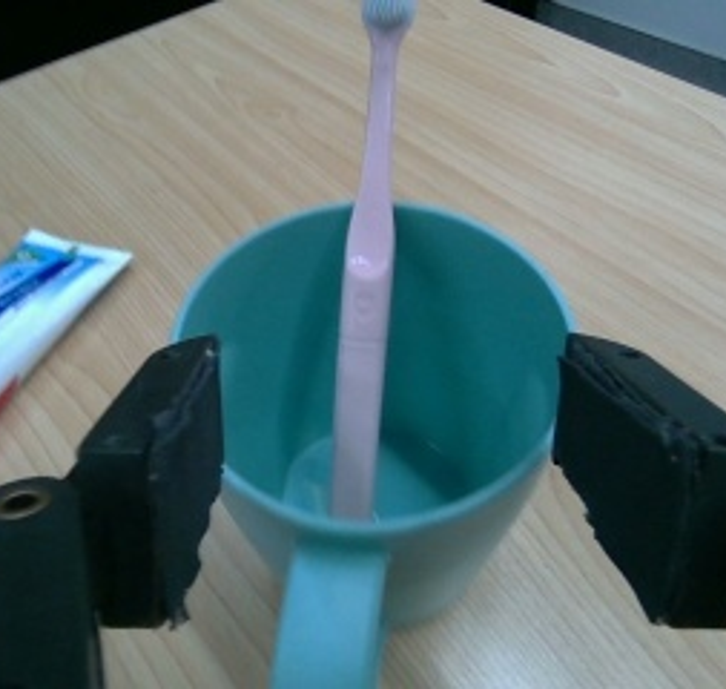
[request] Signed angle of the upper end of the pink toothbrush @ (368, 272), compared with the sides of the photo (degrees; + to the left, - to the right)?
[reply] -4
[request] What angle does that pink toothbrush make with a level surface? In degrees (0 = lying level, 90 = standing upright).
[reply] 48°
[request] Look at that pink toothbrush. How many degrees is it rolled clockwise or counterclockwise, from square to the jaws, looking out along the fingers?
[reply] 4° CW
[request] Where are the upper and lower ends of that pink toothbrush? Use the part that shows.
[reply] (389, 0) and (349, 520)
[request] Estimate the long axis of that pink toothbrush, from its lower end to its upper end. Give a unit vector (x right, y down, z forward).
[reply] [0.08, -0.98, -0.16]
